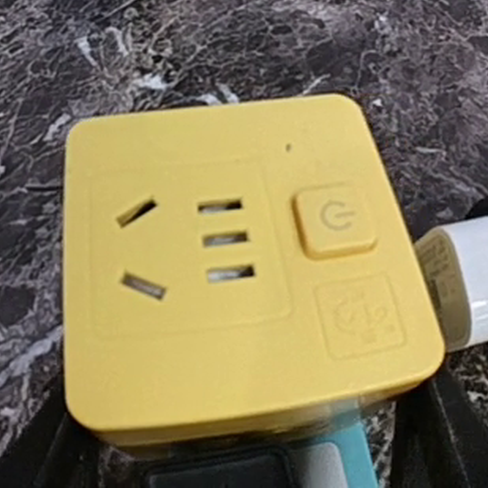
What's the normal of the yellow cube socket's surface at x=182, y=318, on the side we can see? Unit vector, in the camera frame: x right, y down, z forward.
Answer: [0.05, -0.44, -0.90]
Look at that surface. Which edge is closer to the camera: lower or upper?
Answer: Lower
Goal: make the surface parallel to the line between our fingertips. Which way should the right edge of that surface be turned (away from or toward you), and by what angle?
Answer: Turn it 1° toward me
